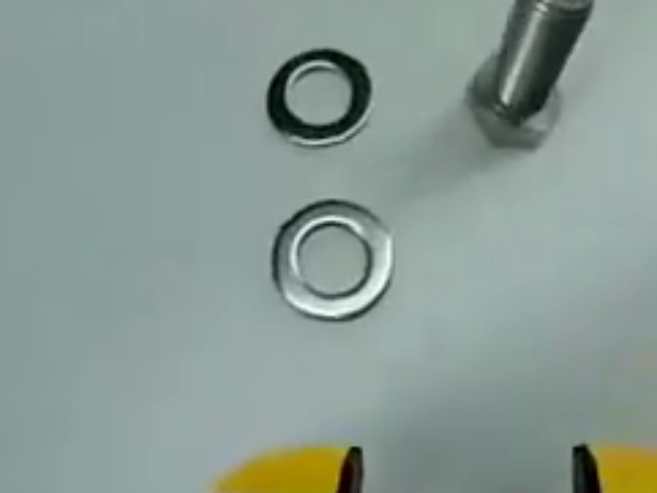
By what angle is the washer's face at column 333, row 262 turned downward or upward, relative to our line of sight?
13 degrees up
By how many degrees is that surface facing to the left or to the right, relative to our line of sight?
6 degrees left
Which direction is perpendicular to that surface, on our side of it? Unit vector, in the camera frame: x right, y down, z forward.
[-0.10, -0.24, -0.96]
